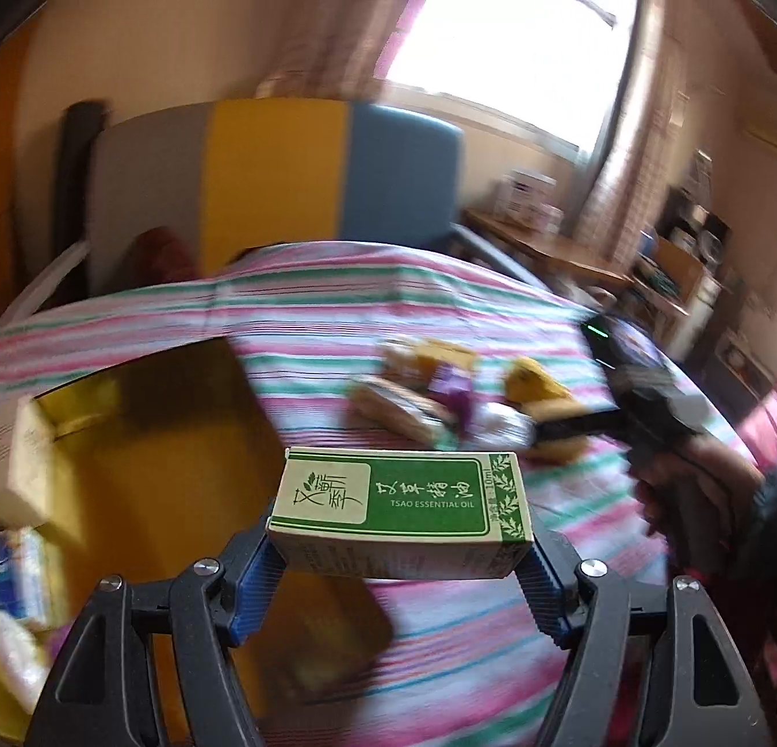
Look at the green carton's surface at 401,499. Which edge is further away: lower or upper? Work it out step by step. Normal (right, down, forward): [0.01, -0.76, -0.65]
Result: Upper
